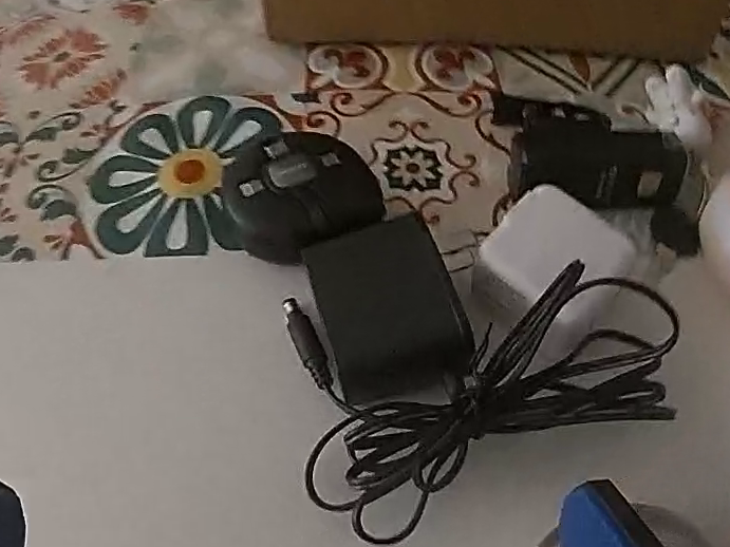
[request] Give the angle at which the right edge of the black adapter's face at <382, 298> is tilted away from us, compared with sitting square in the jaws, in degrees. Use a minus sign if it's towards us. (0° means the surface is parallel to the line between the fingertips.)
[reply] -11
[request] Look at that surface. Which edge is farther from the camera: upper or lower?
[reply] upper
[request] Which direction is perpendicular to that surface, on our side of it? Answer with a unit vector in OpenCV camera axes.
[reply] x=-0.09, y=-0.54, z=-0.84
